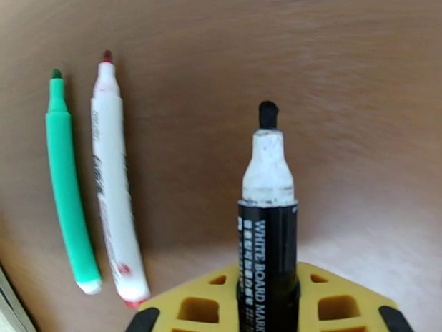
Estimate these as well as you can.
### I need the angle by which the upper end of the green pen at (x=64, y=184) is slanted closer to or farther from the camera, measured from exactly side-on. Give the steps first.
Ends: upper (x=57, y=69); lower (x=93, y=294)
Axis, lower to upper (right, down, forward): [-0.16, -0.99, -0.02]
Result: closer to the camera by 1°

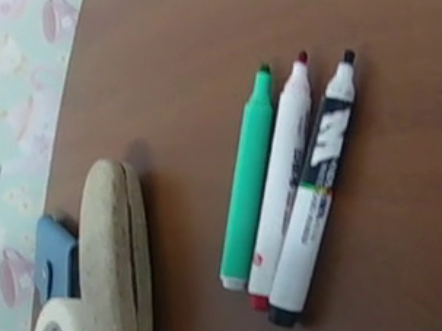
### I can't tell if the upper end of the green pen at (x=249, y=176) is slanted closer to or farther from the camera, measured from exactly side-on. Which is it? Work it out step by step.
Ends: upper (x=265, y=64); lower (x=233, y=290)
Axis, lower to upper (right, down, forward): [0.14, -0.98, 0.15]
Result: farther from the camera

